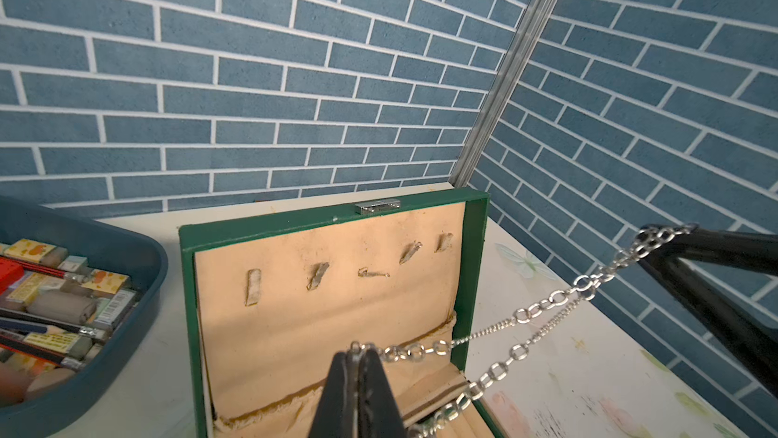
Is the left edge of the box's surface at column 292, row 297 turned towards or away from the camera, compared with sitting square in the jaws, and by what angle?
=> 35 degrees towards
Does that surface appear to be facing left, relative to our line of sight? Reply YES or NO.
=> NO
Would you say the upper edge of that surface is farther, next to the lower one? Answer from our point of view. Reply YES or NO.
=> NO
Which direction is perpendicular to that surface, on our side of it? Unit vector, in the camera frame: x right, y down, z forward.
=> (0.65, 0.30, -0.69)
